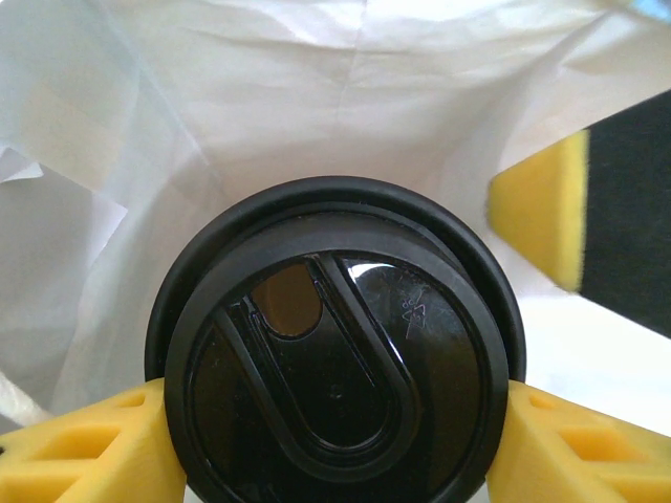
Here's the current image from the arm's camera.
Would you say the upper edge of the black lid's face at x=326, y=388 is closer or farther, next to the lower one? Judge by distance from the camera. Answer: Closer.
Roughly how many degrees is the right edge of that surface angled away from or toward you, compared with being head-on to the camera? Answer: 0 deg.
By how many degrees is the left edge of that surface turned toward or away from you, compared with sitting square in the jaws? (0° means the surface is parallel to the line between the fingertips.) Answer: Toward by 2 deg.
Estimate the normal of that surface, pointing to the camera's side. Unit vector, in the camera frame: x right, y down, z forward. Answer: x=0.02, y=0.08, z=-1.00
